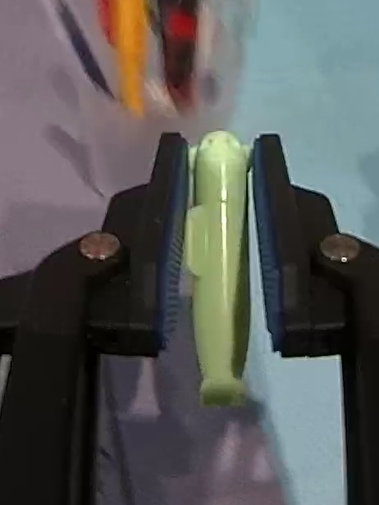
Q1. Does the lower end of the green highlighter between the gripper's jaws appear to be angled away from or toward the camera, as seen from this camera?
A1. Toward.

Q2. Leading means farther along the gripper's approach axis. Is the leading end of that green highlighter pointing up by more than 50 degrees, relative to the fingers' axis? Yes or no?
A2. No.

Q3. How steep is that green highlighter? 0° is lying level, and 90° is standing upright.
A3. 14 degrees.

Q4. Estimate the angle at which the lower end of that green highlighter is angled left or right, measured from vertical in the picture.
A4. Right by 2 degrees.

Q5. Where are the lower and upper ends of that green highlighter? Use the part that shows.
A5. x=226, y=406 and x=215, y=131

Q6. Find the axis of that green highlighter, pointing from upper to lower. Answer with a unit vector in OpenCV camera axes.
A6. [0.01, 0.98, -0.19]

